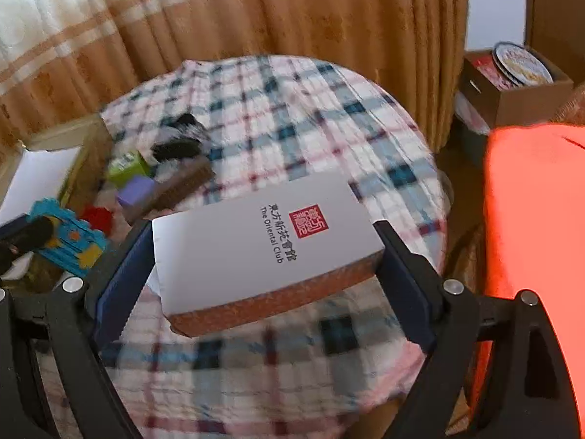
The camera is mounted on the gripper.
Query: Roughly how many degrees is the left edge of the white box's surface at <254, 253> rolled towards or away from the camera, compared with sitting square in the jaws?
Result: away by 5 deg
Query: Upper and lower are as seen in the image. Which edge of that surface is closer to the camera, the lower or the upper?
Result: lower
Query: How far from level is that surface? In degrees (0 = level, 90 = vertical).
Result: 15 deg
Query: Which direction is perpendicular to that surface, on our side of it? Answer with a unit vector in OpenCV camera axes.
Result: x=-0.01, y=-0.50, z=-0.87
